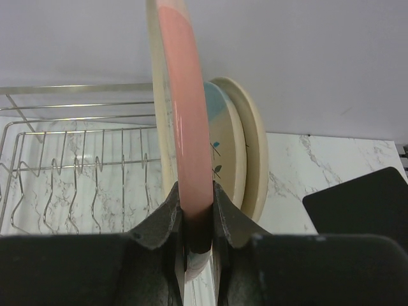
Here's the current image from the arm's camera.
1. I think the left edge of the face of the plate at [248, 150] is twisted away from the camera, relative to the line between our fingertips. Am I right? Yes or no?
yes
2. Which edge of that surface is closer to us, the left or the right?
right
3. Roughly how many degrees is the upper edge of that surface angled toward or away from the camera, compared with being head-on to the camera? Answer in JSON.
{"direction": "away", "degrees": 8}
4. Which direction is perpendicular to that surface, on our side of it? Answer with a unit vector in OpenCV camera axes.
[-0.84, -0.09, -0.54]
